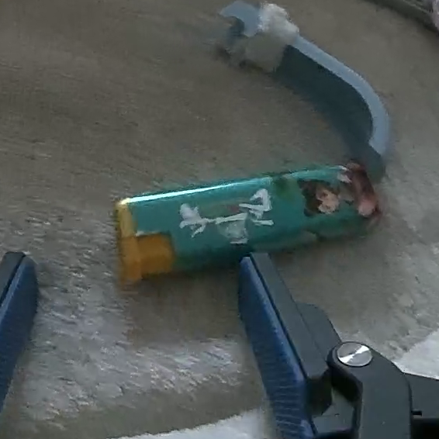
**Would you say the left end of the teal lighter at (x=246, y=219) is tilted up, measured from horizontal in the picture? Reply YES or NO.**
NO

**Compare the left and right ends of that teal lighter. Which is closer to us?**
left

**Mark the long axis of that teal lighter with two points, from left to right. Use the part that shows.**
(x=116, y=244) and (x=375, y=188)

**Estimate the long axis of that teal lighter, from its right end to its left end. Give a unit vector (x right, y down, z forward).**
(-0.92, 0.18, -0.33)

